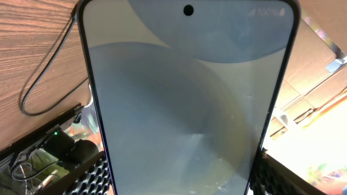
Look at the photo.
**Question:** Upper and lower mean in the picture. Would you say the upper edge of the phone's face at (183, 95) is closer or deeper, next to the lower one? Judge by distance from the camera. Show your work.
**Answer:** Normal (right, down, forward): [-0.05, 0.42, -0.91]
Result: closer

